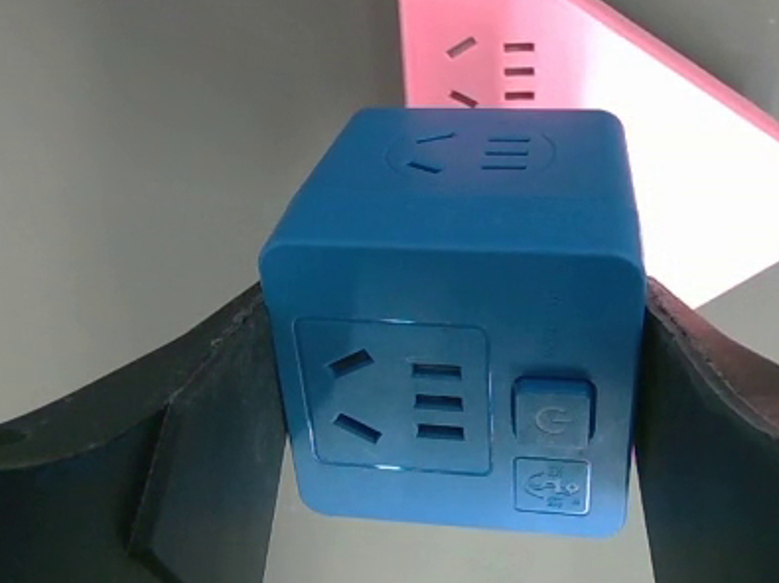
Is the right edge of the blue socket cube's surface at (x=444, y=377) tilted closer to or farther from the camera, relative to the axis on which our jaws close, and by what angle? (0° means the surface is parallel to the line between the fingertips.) closer to the camera by 7 degrees
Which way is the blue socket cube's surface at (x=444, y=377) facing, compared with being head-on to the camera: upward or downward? downward
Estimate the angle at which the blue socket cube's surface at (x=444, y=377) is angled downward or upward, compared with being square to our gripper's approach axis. upward by 27 degrees
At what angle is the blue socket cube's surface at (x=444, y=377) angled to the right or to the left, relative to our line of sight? to the left by 10 degrees
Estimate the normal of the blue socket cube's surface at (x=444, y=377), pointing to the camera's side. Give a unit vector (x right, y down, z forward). [-0.21, 0.50, -0.84]
